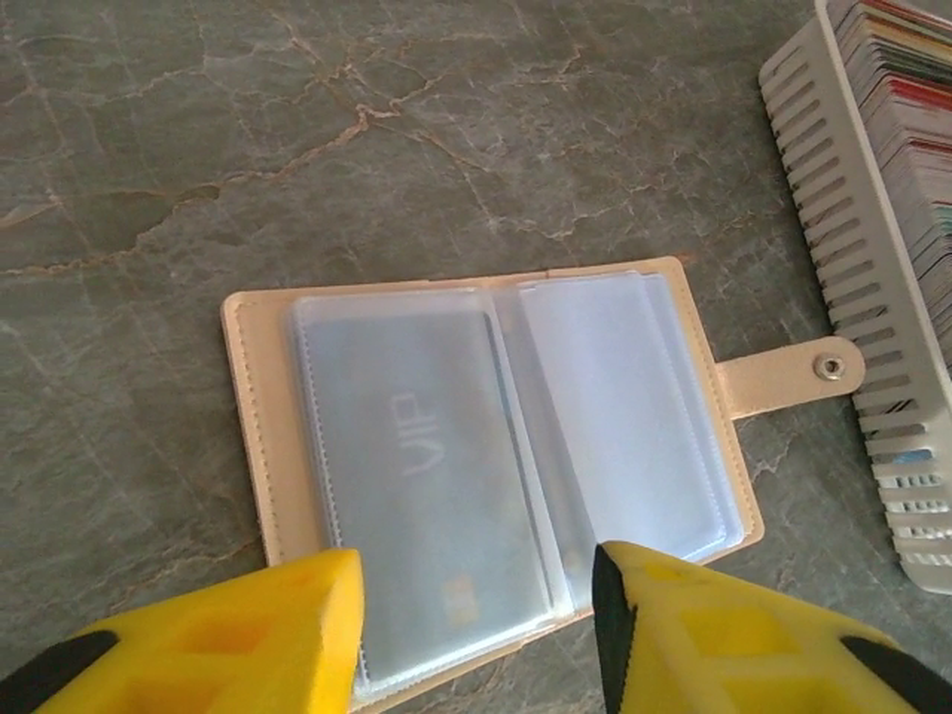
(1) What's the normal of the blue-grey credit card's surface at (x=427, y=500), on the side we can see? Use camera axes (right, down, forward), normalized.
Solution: [0.46, -0.22, -0.86]
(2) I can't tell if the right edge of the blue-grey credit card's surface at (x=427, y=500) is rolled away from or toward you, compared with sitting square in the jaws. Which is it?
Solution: Away
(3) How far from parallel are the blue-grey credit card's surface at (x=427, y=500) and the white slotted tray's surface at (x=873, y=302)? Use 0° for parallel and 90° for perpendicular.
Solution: 78 degrees
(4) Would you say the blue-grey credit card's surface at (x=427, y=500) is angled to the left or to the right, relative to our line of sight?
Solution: Right
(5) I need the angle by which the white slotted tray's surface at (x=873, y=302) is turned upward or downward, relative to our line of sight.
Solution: Down by 1 degree
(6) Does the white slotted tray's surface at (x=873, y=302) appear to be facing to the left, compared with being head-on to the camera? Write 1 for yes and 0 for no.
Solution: 1
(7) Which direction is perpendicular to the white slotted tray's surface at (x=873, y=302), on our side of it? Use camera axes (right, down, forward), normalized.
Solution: [-0.96, 0.06, -0.28]
